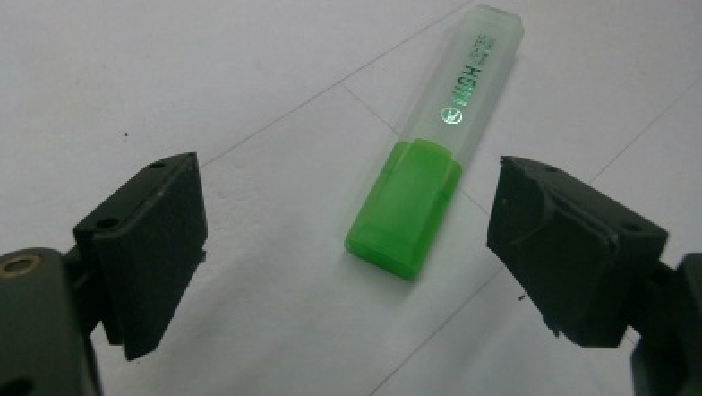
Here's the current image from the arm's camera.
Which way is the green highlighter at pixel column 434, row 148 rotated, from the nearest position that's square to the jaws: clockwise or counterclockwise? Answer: Clockwise.
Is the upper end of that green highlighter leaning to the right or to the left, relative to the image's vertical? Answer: To the right.
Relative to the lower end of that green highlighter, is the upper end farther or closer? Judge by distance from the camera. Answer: Farther.
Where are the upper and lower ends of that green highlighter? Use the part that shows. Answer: column 499, row 9 and column 378, row 266
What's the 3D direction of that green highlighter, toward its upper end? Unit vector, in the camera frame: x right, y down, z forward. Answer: [0.43, -0.79, 0.44]
